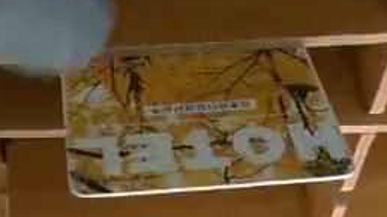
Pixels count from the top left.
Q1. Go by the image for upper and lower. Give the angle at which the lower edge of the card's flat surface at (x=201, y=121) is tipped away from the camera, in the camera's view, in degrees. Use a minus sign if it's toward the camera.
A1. -48

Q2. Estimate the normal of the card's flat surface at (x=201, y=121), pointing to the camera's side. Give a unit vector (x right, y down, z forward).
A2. (0.07, -0.75, -0.66)

